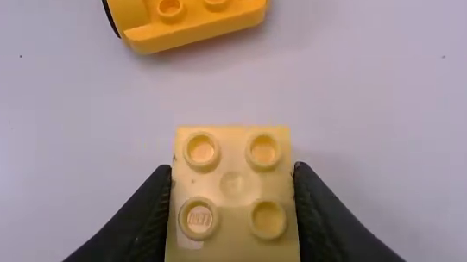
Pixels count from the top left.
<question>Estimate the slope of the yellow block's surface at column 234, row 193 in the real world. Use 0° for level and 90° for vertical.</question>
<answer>3 degrees.</answer>
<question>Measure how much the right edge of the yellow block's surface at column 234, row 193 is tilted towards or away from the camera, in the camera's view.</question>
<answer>0 degrees.</answer>
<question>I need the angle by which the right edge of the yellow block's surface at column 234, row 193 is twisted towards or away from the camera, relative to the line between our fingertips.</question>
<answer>0 degrees.</answer>
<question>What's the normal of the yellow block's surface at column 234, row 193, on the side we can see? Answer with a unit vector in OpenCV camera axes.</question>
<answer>(0.00, -0.28, -0.96)</answer>
